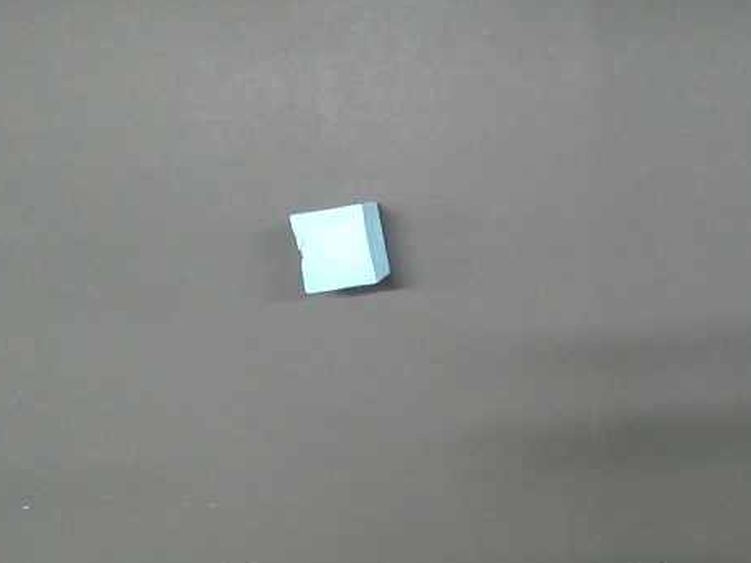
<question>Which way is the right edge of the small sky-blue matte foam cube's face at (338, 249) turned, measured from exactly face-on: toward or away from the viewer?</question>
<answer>Toward the viewer.</answer>
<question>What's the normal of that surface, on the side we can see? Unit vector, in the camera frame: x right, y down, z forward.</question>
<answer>x=-0.19, y=0.12, z=-0.98</answer>
